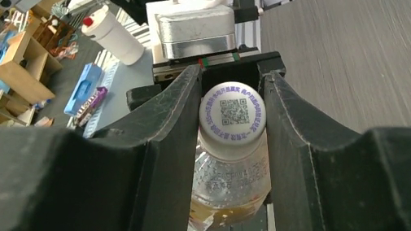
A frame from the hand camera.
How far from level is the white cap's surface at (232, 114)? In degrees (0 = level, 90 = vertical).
33 degrees
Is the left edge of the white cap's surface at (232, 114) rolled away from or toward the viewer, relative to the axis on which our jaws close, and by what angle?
Toward the viewer by 4 degrees
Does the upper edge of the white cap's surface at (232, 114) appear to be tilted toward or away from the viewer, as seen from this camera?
Away from the viewer
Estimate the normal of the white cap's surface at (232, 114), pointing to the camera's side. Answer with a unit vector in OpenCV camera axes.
x=-0.02, y=-0.32, z=-0.95
